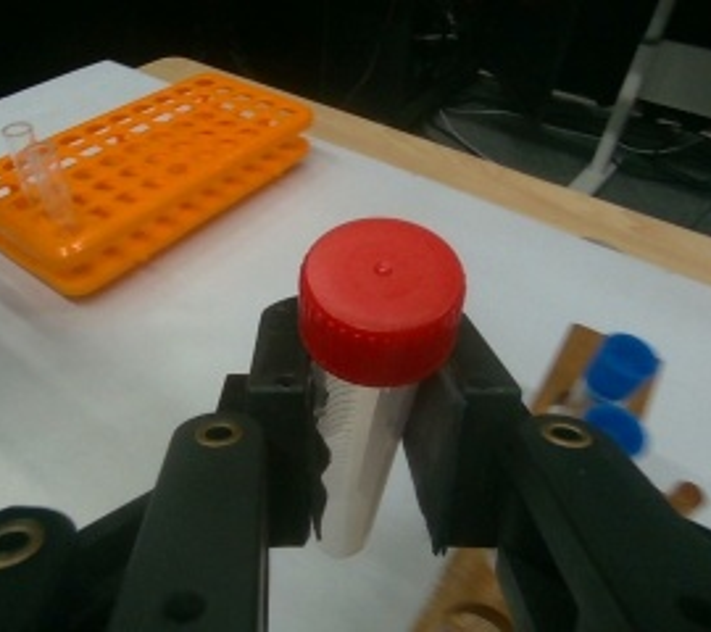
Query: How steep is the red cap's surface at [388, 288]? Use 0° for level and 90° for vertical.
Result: 14°
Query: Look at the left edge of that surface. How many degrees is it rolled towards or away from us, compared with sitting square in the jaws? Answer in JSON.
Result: {"direction": "towards", "degrees": 2}
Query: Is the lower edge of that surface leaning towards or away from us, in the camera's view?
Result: towards
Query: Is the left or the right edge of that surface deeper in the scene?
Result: right
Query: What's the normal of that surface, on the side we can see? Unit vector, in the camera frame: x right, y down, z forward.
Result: (0.11, -0.52, -0.84)
